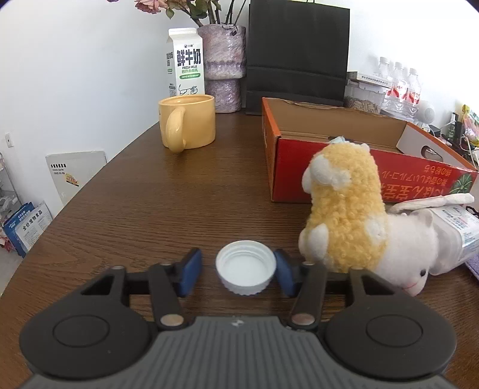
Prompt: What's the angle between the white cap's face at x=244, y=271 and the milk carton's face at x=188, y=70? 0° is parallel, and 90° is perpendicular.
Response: 87 degrees

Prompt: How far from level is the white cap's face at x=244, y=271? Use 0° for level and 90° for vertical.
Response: 4 degrees

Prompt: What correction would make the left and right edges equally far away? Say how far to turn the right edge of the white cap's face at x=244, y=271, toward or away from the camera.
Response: 0 degrees

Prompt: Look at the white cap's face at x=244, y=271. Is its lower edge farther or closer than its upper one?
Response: closer

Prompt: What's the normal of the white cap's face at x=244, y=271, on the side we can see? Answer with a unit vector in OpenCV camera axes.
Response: x=-0.02, y=-0.79, z=-0.61

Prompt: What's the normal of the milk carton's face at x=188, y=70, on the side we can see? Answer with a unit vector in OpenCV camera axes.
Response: x=0.54, y=0.46, z=-0.71

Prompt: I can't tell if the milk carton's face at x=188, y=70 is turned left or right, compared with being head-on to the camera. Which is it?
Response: right

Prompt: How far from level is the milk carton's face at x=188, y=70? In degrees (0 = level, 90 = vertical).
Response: 89 degrees

